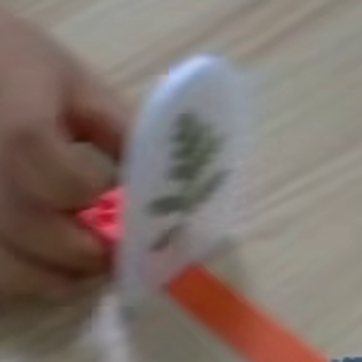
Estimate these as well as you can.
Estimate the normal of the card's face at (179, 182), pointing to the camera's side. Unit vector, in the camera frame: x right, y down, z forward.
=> (0.69, 0.57, -0.45)
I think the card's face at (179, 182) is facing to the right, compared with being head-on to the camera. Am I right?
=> Yes
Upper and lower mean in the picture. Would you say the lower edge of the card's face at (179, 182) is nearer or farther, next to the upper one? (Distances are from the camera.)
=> Farther
